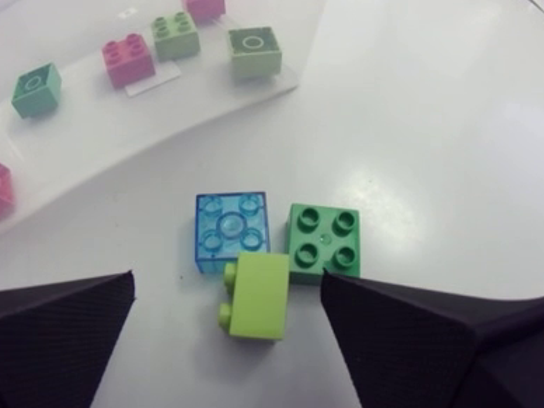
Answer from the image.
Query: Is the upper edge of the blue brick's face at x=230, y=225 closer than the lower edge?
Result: no
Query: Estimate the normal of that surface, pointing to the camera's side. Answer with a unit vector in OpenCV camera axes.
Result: x=0.08, y=-0.43, z=-0.90
